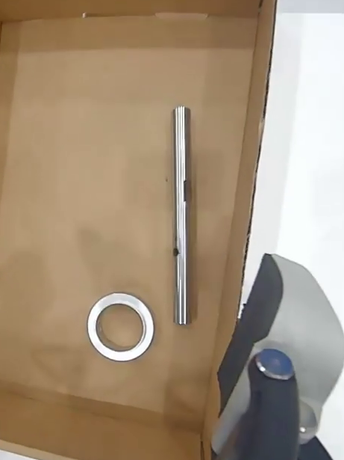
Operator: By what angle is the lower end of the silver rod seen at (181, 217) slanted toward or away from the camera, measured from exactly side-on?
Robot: 7 deg toward the camera
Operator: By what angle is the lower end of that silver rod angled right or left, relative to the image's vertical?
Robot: 0 deg
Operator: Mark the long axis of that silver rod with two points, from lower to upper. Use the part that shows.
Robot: (180, 325) and (181, 106)
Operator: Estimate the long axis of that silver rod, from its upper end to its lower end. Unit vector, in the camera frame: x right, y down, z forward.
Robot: (-0.01, 1.00, -0.08)
